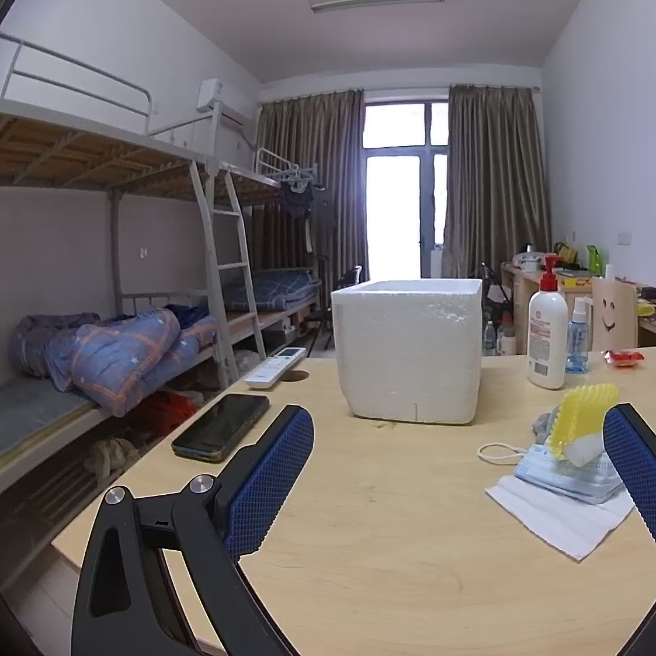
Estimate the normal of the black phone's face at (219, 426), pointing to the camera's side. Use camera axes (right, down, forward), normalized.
x=-0.09, y=-0.97, z=-0.23

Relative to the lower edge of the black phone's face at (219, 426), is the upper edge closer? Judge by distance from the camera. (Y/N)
N

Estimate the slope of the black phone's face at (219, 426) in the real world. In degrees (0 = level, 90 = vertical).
1 degree

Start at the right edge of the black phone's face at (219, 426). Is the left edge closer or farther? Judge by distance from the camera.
farther

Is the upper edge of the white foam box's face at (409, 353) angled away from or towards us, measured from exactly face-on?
towards us

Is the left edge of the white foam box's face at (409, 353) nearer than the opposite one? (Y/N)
N

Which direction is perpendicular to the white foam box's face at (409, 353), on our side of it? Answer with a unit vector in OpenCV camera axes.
x=-0.43, y=0.23, z=-0.87

